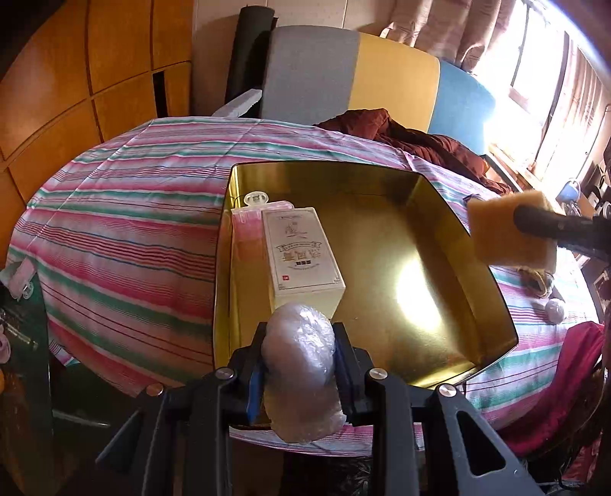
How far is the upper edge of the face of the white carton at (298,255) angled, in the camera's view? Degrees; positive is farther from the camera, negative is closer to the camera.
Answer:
42
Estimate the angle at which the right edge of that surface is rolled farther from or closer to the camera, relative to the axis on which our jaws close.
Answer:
3° farther
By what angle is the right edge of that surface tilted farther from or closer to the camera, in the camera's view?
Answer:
5° farther
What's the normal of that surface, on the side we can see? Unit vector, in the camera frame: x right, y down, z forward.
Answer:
x=0.09, y=-0.69, z=-0.72
